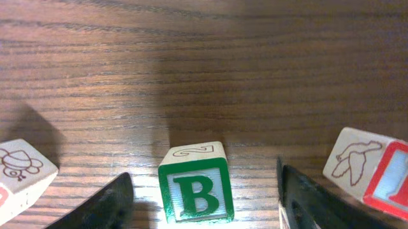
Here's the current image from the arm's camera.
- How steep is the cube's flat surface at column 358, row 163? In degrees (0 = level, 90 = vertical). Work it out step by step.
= Normal (right, down, forward): [-0.93, -0.35, -0.04]
Up: [-0.01, 0.09, -1.00]
Result: 89°
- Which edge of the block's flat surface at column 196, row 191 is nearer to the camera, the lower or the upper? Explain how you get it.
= Normal (right, down, forward): [-0.01, 0.10, -0.99]
Result: Upper
